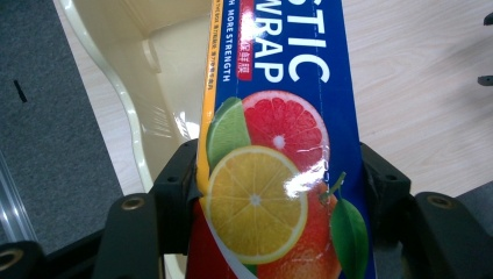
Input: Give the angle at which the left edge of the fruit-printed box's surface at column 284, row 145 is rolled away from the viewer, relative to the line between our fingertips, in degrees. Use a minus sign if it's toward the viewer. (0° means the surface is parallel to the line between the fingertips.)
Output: -1
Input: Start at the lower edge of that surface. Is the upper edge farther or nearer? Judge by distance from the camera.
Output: farther
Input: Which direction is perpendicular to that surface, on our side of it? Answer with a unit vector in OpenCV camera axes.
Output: [0.02, -0.30, -0.95]
